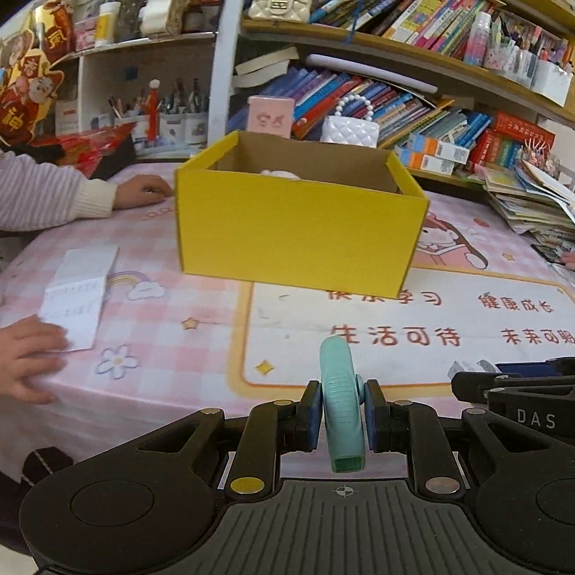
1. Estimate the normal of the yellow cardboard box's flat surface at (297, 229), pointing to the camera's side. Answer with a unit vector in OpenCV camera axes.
(-0.11, 0.59, -0.80)
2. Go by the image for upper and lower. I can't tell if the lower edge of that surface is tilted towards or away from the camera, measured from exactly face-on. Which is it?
Away from the camera.
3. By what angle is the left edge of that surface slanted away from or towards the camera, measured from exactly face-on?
Away from the camera by 6 deg.
